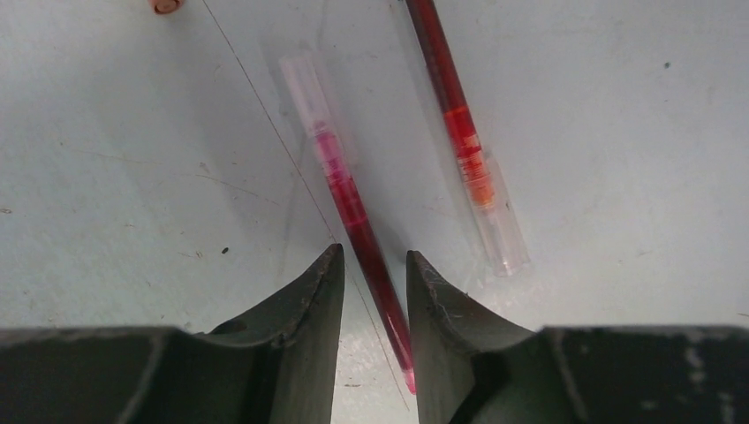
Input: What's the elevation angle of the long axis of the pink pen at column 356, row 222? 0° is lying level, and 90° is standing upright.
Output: 1 degree
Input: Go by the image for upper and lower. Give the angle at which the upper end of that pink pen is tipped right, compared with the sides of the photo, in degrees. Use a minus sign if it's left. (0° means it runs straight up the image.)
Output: -21
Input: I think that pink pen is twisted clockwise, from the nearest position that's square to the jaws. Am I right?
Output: no
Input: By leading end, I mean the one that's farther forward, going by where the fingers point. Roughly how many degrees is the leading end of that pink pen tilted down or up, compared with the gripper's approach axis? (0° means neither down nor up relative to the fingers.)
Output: up by 48 degrees
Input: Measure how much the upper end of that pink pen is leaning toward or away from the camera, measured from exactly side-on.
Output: toward the camera by 10 degrees
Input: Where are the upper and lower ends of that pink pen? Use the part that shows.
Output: column 293, row 54 and column 420, row 391
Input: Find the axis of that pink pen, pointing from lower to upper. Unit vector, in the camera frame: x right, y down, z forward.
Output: [-0.34, -0.93, -0.13]
